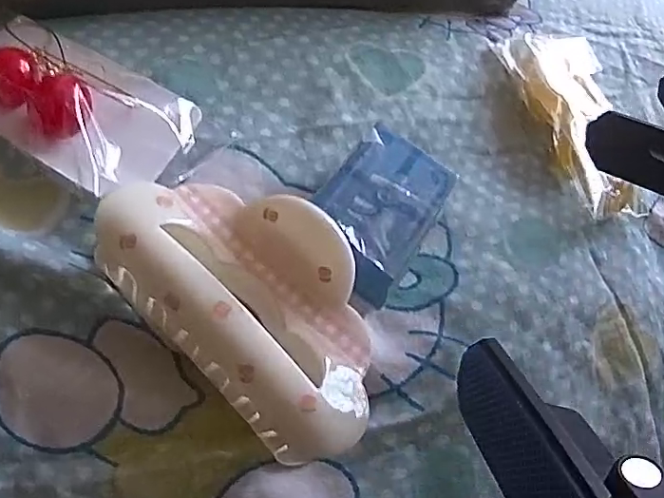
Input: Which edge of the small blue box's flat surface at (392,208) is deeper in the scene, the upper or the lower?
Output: upper
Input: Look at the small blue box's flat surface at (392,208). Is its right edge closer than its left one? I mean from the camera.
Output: no
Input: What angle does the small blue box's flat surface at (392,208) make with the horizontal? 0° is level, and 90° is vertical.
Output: 7 degrees
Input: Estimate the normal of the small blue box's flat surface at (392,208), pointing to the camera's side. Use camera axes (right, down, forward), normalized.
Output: x=0.22, y=-0.49, z=-0.84
